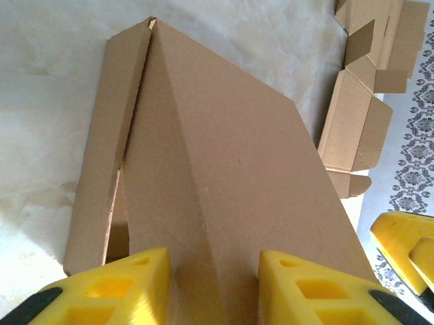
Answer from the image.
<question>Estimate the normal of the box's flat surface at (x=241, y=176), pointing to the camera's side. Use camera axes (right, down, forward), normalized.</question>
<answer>[0.67, -0.46, -0.57]</answer>
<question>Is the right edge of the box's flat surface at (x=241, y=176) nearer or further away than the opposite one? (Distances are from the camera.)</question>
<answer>further away</answer>
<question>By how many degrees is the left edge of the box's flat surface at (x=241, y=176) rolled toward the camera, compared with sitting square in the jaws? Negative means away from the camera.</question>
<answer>42</answer>
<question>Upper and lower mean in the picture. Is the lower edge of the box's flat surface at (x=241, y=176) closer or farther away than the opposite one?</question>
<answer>closer</answer>
